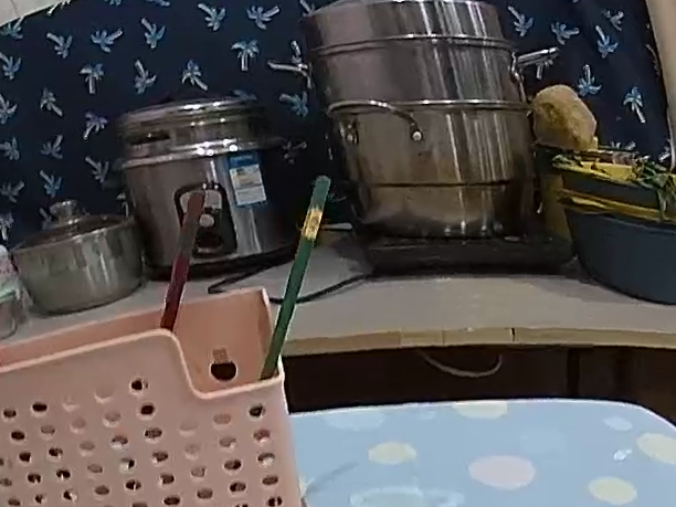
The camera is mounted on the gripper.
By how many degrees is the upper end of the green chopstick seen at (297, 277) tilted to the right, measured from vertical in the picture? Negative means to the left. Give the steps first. Ends: upper (325, 175); lower (265, 381)
Result: 16
